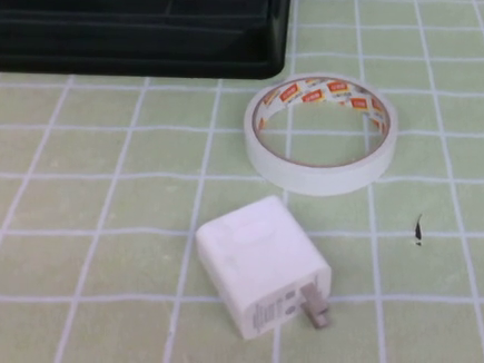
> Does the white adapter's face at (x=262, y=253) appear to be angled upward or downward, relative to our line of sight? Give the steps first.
Normal (right, down, forward): x=-0.04, y=-0.67, z=-0.74
Result: Up.
